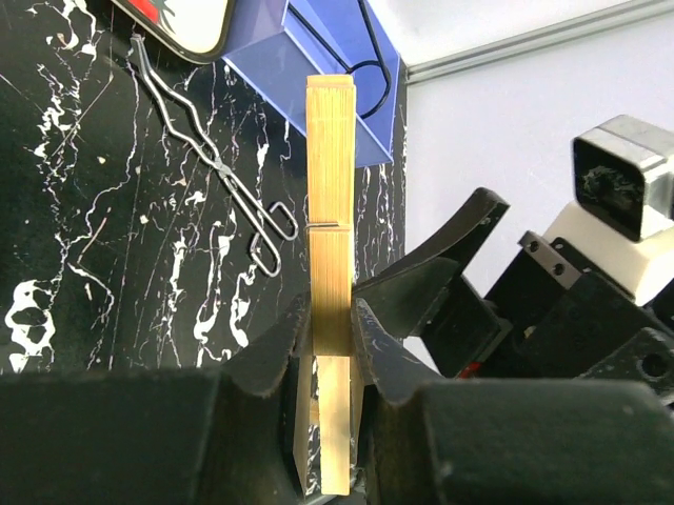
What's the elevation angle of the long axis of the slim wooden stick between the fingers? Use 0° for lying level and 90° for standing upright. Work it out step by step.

Ends: lower (334, 495); upper (329, 75)
Axis, upper to lower (right, down, forward): (0.00, 0.86, 0.51)
Up: (0.86, -0.05, -0.52)
Result: 18 deg

